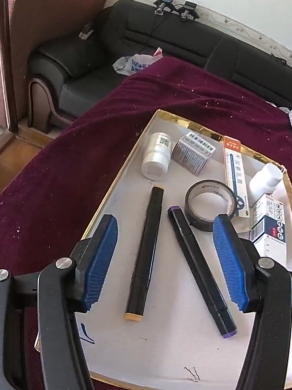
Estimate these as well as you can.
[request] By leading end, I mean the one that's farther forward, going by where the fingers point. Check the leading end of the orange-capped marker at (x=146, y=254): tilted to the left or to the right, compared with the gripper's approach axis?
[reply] Right.
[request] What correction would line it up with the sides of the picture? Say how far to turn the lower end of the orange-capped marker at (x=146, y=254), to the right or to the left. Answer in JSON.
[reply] {"turn": "right", "degrees": 11}
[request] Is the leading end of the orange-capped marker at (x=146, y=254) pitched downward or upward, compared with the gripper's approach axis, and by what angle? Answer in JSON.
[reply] {"direction": "up", "degrees": 25}
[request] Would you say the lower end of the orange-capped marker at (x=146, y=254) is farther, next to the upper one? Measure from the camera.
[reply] Nope.
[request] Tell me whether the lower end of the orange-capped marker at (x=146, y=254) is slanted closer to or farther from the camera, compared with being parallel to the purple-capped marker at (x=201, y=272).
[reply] Closer.
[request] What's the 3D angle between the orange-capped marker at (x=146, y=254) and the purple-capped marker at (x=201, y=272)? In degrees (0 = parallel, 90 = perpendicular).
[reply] 29 degrees.
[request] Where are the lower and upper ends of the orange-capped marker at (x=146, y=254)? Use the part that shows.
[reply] (x=132, y=320) and (x=159, y=187)
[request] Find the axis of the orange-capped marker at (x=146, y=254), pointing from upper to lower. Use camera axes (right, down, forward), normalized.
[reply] (-0.18, 0.74, -0.65)
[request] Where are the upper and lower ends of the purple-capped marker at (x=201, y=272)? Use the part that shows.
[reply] (x=171, y=207) and (x=231, y=336)
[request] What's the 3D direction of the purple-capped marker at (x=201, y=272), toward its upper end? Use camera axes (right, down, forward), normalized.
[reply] (-0.31, -0.79, 0.53)
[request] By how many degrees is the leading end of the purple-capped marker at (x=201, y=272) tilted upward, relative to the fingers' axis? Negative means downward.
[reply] 34
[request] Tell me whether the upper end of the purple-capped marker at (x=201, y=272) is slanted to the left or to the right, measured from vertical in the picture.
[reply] Left.
